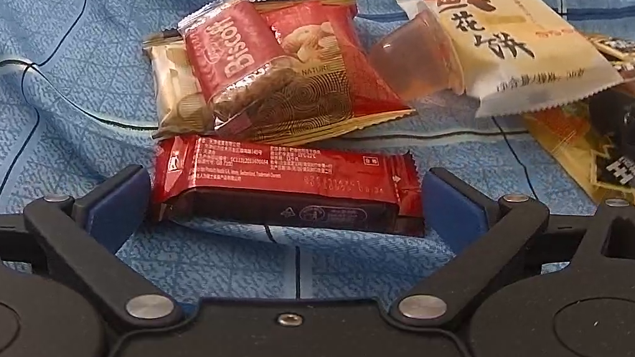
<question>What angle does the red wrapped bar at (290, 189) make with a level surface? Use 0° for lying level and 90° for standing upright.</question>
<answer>2°</answer>
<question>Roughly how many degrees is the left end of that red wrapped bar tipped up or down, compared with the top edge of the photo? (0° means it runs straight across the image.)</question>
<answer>6° up</answer>
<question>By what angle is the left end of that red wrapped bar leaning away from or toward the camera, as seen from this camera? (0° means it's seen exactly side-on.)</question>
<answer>4° toward the camera</answer>
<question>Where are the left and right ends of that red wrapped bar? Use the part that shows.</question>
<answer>(153, 171) and (427, 199)</answer>
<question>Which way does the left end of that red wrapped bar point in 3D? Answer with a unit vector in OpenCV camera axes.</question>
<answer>(-0.99, -0.10, -0.11)</answer>
